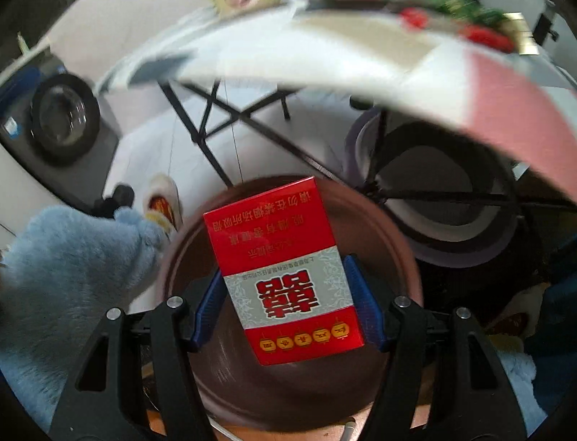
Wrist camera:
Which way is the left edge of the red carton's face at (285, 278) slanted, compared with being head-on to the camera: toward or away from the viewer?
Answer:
away
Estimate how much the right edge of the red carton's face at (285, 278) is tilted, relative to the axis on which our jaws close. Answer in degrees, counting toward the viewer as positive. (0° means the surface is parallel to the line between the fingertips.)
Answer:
7
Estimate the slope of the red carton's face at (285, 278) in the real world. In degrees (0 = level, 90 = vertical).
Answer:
26°
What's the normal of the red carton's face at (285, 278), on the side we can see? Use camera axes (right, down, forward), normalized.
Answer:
x=-0.13, y=0.03, z=-0.99
